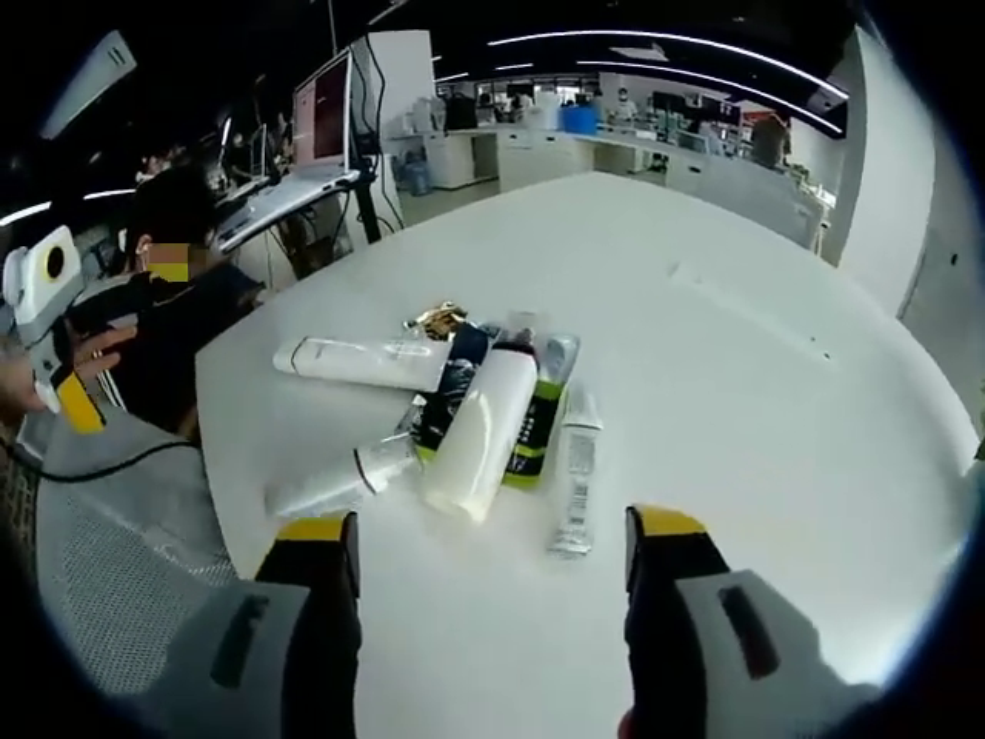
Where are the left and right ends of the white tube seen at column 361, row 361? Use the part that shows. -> column 274, row 355 and column 449, row 367
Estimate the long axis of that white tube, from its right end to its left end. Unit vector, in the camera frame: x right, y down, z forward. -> (-1.00, -0.06, 0.03)
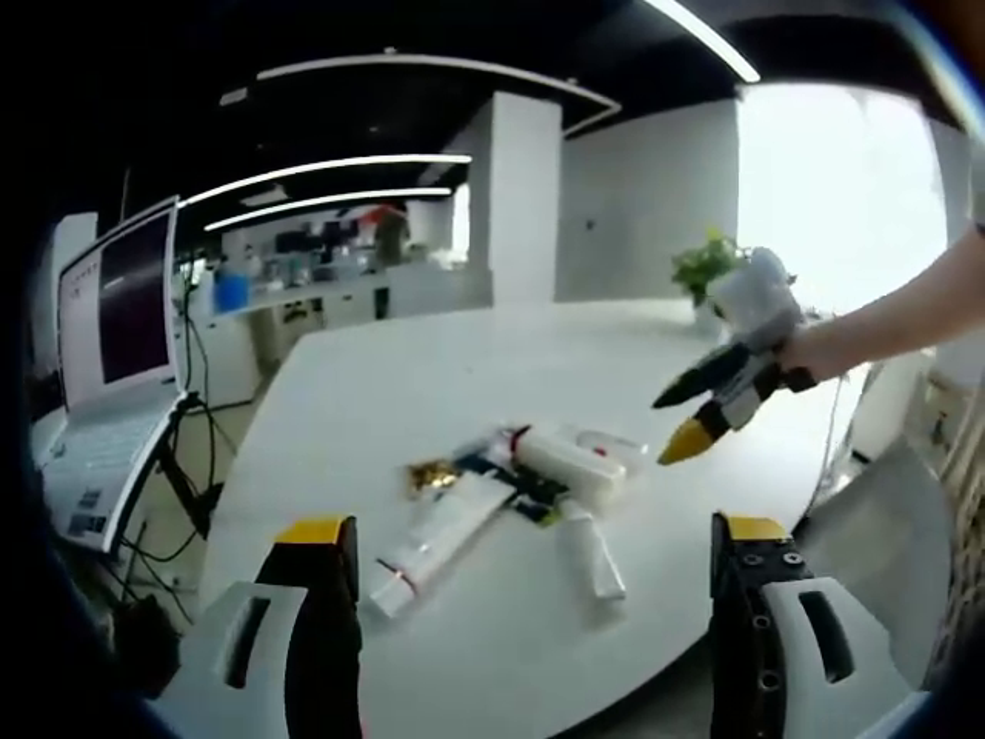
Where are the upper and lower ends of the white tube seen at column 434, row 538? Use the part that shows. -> column 495, row 472 and column 372, row 602
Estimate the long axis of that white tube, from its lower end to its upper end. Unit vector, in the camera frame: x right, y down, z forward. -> (0.46, -0.25, 0.85)
